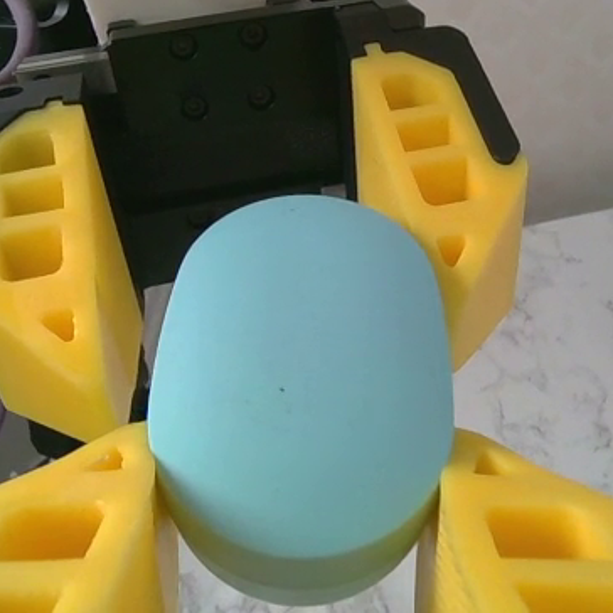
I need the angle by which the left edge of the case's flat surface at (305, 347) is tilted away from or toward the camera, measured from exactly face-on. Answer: Away by 1°.
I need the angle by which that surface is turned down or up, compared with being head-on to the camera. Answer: Up by 32°.
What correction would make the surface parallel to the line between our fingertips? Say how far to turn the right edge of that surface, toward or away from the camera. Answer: 0°.
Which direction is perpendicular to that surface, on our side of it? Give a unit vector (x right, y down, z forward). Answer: (-0.01, -0.58, -0.81)
